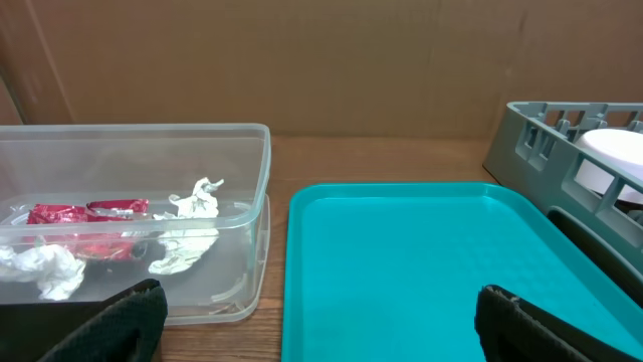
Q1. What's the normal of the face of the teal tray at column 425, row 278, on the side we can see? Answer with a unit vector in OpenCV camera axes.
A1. [0.02, -0.86, -0.51]

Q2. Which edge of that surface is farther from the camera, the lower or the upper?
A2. Upper

